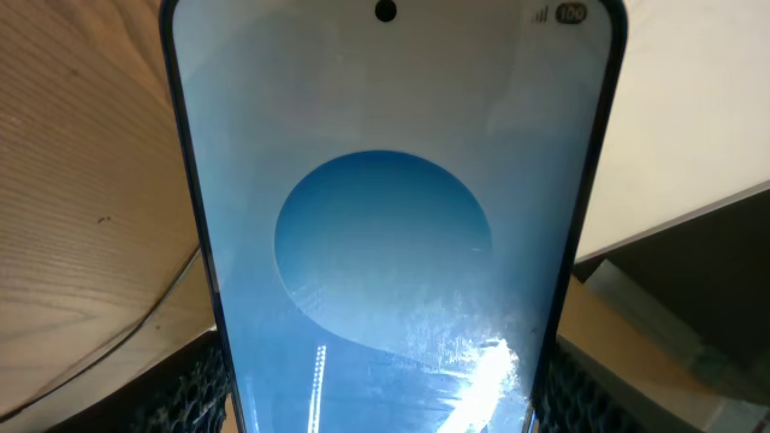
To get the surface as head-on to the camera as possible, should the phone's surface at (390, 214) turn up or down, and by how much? Turn it 20° up
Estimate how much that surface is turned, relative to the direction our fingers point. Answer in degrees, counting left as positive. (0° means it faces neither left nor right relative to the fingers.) 1
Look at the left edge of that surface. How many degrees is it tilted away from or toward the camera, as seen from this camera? 1° away from the camera
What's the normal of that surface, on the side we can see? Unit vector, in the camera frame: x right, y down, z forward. (-0.02, 0.35, -0.94)
